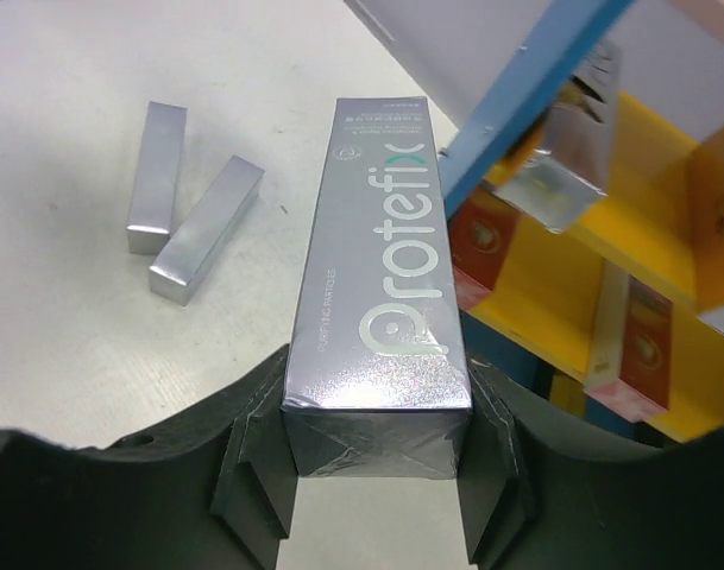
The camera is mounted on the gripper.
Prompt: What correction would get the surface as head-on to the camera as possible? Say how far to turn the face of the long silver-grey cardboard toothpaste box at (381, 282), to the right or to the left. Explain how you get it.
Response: Normal (right, down, forward): x=-0.06, y=-0.70, z=-0.71
Result: Turn it 2 degrees right

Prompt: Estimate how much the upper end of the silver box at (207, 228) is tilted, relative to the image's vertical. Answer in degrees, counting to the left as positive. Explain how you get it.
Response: Ends: upper (252, 163); lower (162, 296)
Result: -34

